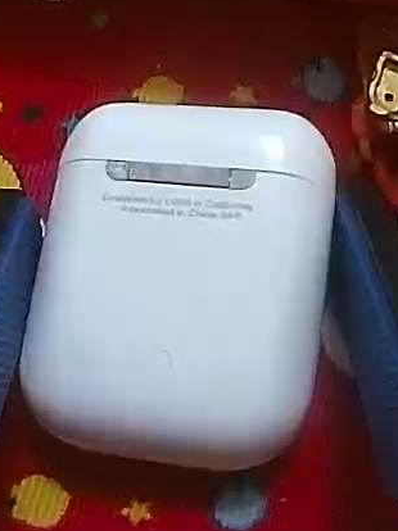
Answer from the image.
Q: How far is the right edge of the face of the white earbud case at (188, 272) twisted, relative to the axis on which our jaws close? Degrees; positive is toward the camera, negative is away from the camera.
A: 7
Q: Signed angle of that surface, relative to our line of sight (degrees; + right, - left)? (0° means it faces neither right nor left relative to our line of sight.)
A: -7
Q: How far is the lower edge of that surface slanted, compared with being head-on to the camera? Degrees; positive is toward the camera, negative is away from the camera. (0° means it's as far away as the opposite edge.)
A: 13
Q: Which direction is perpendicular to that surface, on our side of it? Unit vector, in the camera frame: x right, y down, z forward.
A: x=-0.11, y=-0.22, z=-0.97
